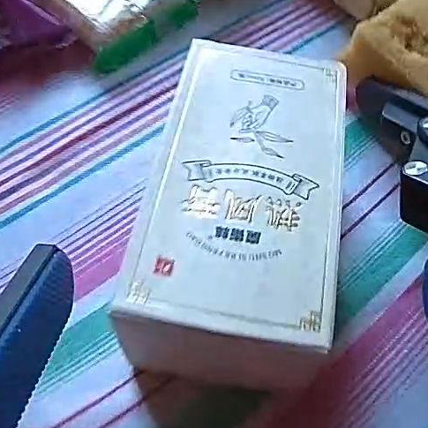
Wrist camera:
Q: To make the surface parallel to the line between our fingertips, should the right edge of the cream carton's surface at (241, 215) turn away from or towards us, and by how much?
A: turn it 4° towards us
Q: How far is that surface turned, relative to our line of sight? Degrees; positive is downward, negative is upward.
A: -30
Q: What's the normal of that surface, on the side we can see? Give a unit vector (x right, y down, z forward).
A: (0.04, -0.50, -0.86)
